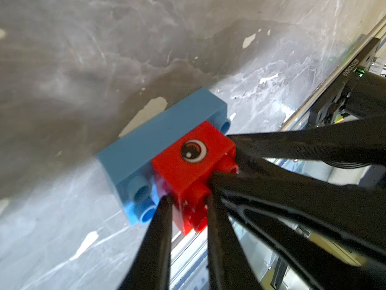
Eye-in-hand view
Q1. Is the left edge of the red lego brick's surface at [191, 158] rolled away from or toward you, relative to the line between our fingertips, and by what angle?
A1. 3° toward

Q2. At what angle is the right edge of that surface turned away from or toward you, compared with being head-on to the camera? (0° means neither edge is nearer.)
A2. 4° away

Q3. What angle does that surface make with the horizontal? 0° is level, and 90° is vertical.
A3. 81°

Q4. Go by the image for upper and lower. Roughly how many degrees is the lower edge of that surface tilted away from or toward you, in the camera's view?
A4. 31° toward

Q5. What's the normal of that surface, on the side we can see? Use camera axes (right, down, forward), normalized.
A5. (0.06, -0.56, -0.83)

